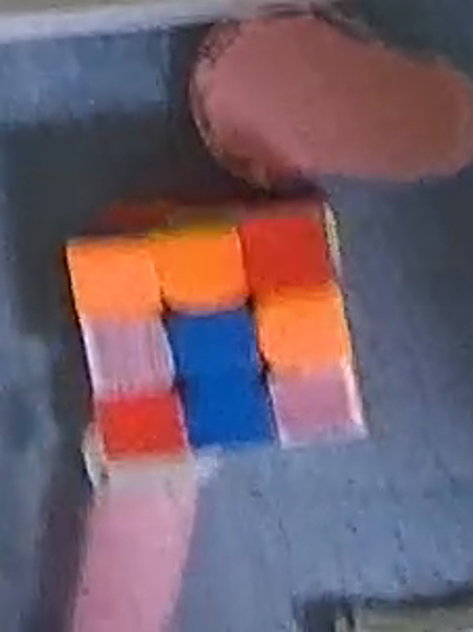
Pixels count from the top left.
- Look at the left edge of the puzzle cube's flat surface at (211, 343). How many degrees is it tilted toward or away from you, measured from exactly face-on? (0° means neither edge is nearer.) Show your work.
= Normal (right, down, forward): x=-0.04, y=0.23, z=-0.97
Result: away from me by 4 deg
